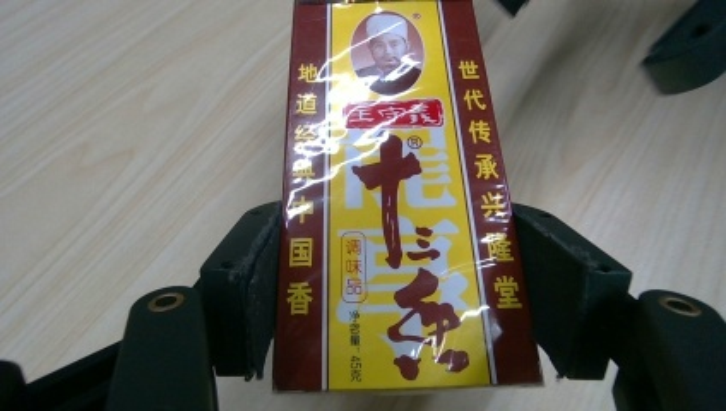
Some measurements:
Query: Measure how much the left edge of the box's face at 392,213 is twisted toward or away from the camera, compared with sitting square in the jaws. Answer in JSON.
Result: {"direction": "none", "degrees": 0}
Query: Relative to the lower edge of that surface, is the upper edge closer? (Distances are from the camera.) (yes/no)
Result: No
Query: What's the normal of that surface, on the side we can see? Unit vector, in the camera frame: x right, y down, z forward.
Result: [-0.01, -0.34, -0.94]
